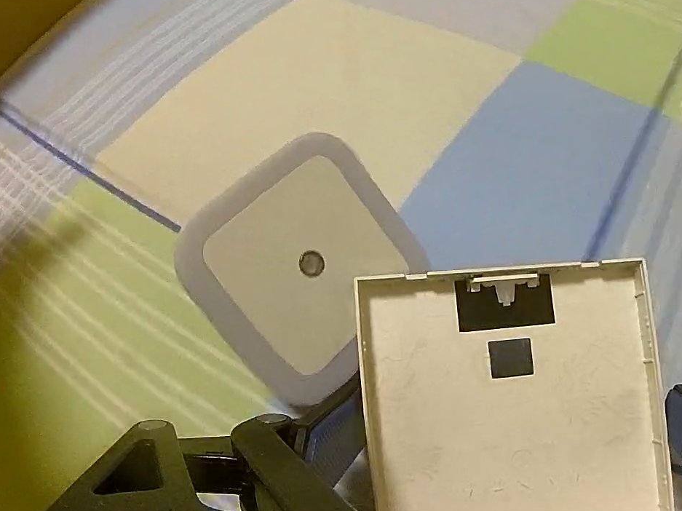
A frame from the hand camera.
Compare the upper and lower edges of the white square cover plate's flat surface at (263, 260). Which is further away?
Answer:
The upper edge
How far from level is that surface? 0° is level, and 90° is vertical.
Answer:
26 degrees
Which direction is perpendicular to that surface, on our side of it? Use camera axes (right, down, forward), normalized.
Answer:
(0.27, -0.29, -0.92)
